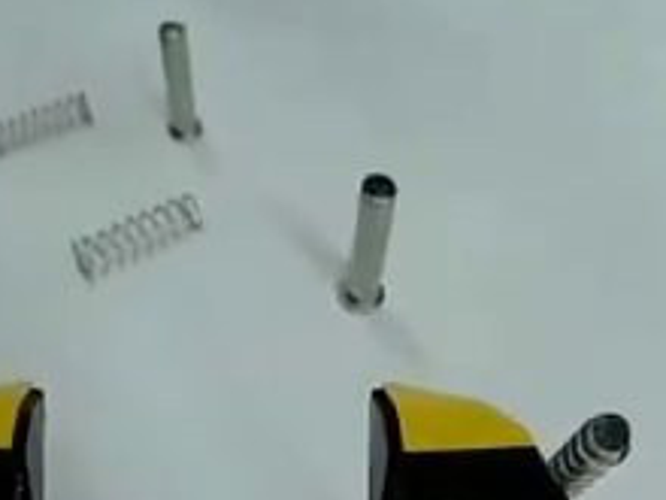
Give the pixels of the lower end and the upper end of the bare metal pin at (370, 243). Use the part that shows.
(357, 312) and (381, 174)

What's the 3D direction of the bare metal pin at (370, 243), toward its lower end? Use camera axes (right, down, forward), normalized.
(-0.06, 0.63, 0.78)

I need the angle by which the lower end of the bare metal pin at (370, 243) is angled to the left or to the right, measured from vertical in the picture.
To the left by 10 degrees.

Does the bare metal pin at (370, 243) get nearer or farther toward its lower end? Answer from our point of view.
Farther.

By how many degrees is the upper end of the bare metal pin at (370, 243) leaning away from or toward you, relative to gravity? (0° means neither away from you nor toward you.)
Toward me by 1 degree.

